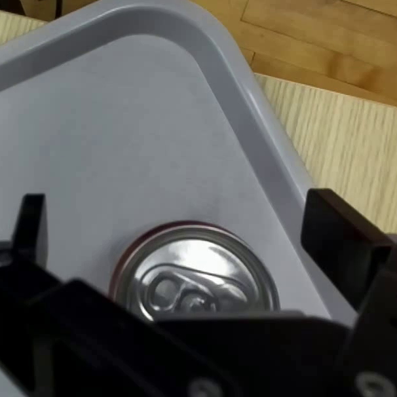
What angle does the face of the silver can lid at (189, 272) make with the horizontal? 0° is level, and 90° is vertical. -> 6 degrees
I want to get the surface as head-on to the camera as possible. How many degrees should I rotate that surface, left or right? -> turn it left by 7 degrees
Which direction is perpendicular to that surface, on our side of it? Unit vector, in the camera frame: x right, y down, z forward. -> [0.14, -0.15, -0.98]
